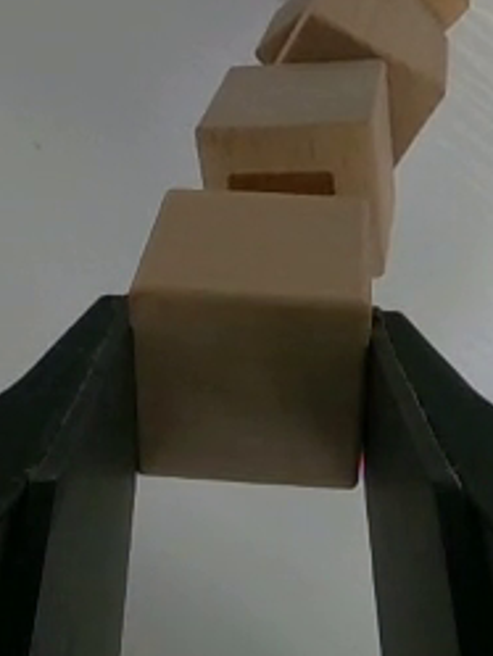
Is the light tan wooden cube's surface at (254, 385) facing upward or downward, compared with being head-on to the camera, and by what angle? Down by 36°.
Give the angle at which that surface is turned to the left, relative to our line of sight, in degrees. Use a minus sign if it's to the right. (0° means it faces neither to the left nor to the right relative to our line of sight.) 8
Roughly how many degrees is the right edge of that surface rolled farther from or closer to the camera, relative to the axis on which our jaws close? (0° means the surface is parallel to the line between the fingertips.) Closer by 6°.
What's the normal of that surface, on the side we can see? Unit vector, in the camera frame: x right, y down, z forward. [-0.12, 0.54, -0.83]
